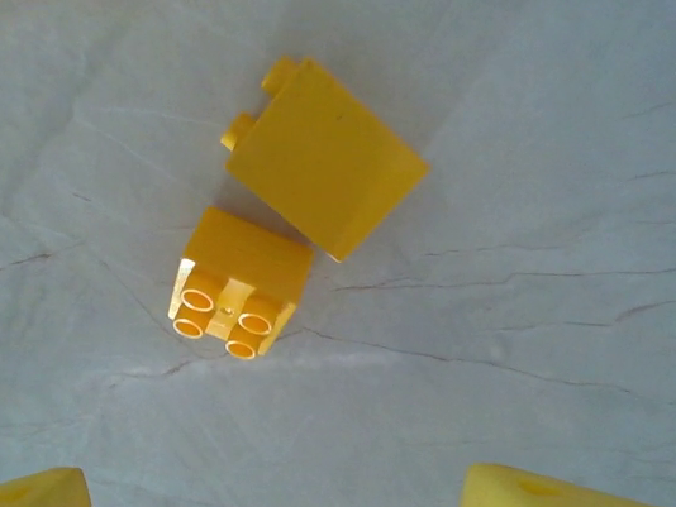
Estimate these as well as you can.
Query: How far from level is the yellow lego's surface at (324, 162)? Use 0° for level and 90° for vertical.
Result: 3°
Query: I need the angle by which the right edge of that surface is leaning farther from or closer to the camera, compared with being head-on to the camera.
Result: Farther by 1°
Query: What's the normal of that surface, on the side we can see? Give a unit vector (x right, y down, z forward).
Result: (0.03, 0.28, -0.96)
